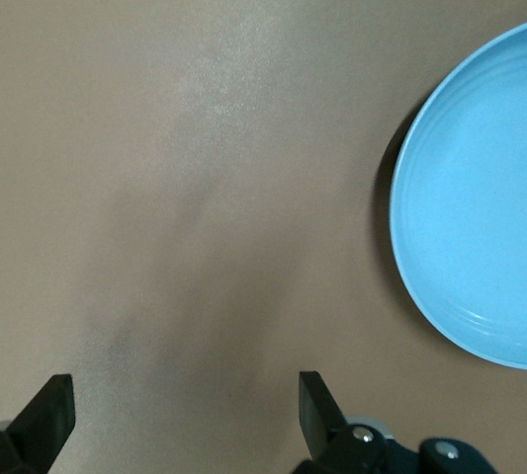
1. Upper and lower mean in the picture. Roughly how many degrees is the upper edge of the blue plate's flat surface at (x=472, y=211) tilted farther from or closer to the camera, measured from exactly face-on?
5° closer to the camera.
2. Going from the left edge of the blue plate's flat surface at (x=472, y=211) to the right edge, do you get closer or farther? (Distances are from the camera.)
Farther.
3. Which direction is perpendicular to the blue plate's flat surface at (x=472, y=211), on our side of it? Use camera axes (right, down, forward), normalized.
[0.14, 0.13, -0.98]
